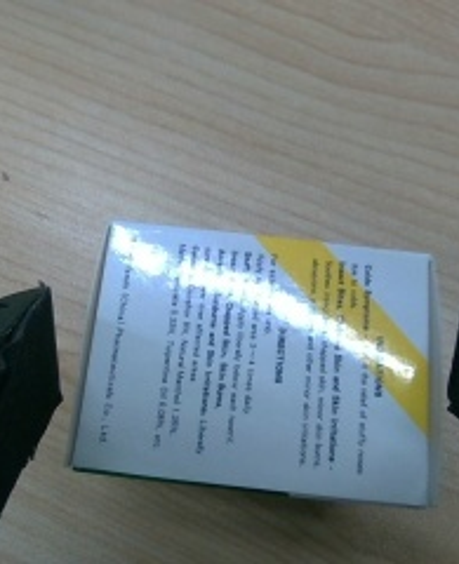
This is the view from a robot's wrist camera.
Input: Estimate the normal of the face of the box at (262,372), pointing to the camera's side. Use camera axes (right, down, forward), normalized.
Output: [0.02, -0.24, -0.97]
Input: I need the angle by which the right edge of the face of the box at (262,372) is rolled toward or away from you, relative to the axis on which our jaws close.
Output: toward by 1 degree
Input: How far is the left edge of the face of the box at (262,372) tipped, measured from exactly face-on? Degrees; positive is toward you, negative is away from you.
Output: 5
